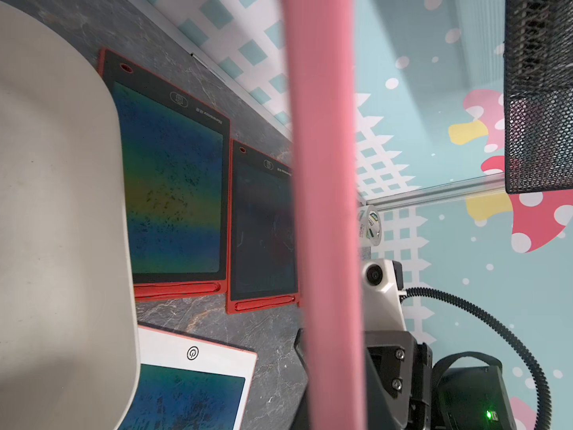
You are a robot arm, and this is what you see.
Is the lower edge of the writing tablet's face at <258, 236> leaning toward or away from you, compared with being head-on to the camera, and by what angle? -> Toward me by 10°.
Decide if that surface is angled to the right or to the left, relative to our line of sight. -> To the right.
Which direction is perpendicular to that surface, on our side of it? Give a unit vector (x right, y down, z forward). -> (0.79, -0.15, -0.59)
